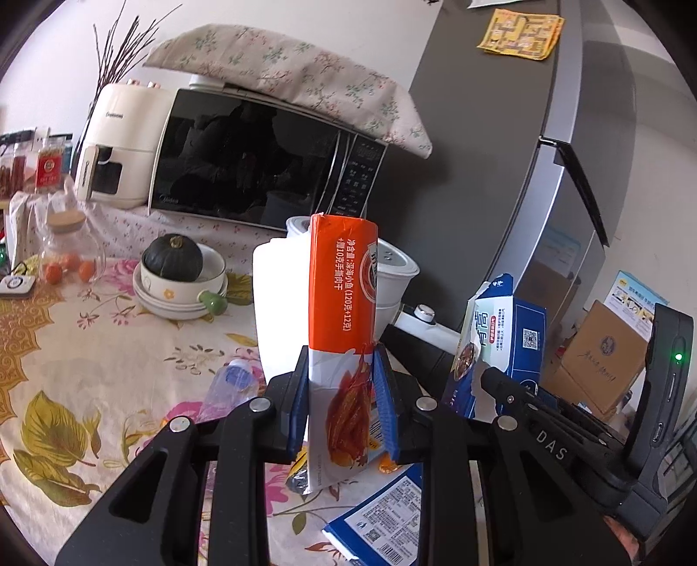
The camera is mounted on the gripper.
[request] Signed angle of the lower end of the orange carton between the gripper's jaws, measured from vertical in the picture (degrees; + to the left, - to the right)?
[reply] 2
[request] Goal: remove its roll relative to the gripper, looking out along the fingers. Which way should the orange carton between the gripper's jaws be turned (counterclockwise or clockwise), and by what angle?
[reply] Turn it CCW by 2°.
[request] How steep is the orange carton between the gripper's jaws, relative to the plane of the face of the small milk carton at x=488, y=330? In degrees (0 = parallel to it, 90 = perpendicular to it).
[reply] 19°.
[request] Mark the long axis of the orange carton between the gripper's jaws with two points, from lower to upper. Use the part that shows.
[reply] x=336, y=492 and x=347, y=215
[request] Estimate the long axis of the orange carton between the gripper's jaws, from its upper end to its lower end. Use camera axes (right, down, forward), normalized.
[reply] [-0.04, 1.00, 0.01]
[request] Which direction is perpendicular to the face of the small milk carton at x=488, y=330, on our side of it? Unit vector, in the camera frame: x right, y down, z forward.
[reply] [-0.88, -0.35, -0.33]
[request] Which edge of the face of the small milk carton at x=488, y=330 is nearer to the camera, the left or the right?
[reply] Right.
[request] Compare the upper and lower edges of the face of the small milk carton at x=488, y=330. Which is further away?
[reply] Upper.
